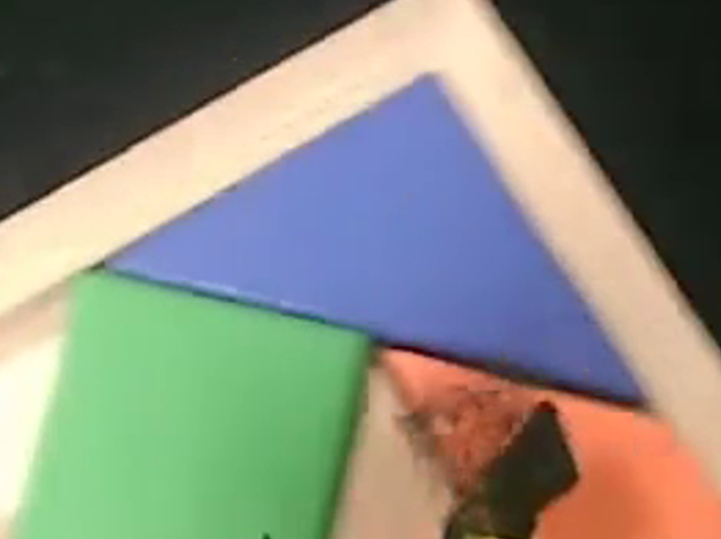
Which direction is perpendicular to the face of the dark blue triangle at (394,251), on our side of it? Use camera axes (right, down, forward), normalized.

x=0.04, y=-0.23, z=-0.97

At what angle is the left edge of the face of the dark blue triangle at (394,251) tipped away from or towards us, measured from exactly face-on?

4° towards us.

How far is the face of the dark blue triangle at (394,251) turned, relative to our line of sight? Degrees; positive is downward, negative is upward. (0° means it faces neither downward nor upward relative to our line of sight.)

-14

